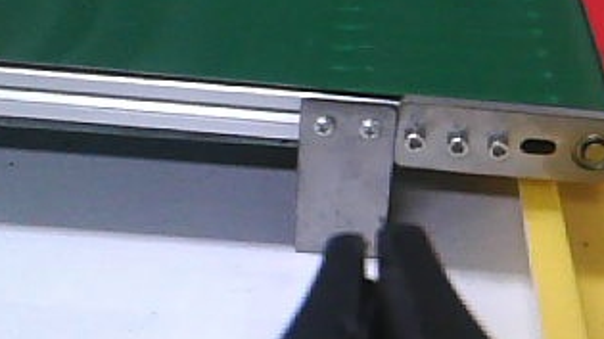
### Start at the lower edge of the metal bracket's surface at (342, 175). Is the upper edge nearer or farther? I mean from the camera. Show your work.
Normal (right, down, forward): (-0.11, 0.62, -0.78)
Result: Nearer.

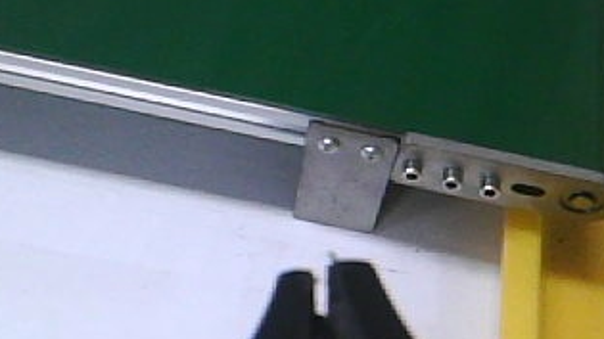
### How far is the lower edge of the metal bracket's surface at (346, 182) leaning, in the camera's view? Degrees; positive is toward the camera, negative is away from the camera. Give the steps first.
Normal (right, down, forward): (-0.19, 0.84, -0.51)
Result: -59

